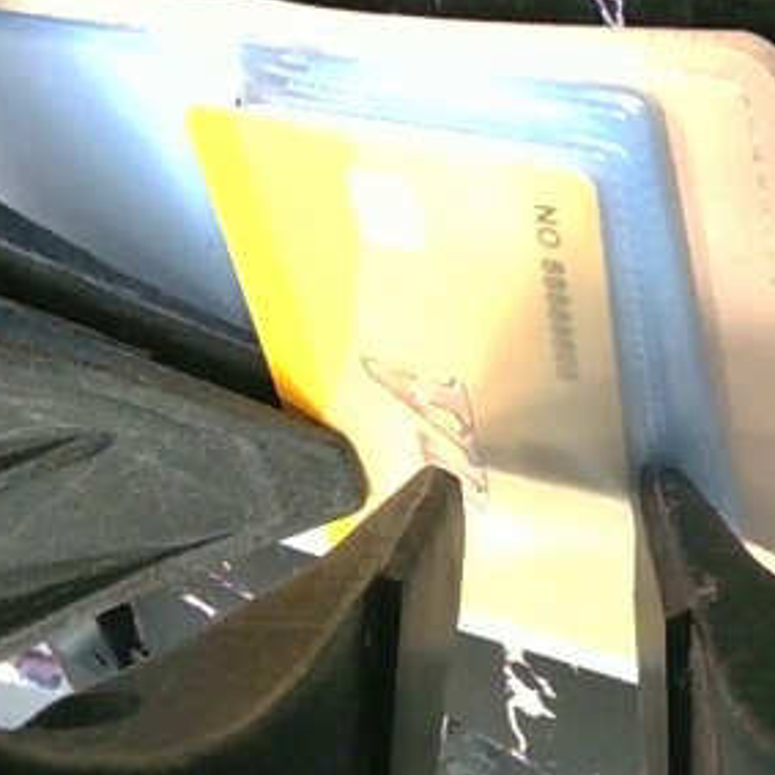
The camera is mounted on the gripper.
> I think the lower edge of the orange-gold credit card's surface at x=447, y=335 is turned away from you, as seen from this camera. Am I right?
Yes
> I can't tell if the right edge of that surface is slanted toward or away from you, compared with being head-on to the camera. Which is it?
Toward
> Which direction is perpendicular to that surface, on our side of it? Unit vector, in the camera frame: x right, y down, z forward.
[-0.58, 0.56, -0.59]
